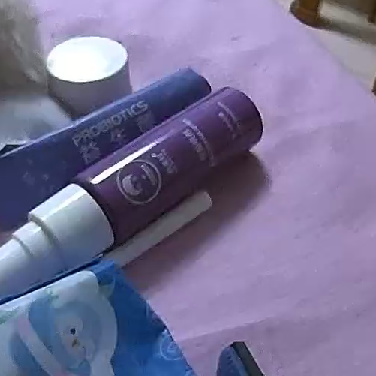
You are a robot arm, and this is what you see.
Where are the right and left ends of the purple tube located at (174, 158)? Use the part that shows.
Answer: (251, 101) and (96, 217)
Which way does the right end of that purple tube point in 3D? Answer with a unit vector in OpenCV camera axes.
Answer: [0.67, -0.54, 0.51]
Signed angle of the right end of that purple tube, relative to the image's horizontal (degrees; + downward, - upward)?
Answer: -37
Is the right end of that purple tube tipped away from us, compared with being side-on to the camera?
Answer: yes
